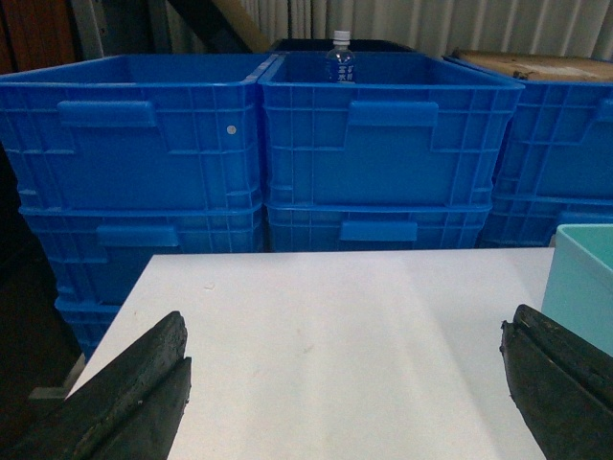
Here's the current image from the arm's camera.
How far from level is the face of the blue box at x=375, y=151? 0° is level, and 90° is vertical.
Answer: 88 deg
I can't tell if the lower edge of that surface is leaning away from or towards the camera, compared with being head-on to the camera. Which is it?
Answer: away
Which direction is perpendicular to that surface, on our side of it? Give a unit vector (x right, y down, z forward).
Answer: [-0.01, 0.52, -0.85]
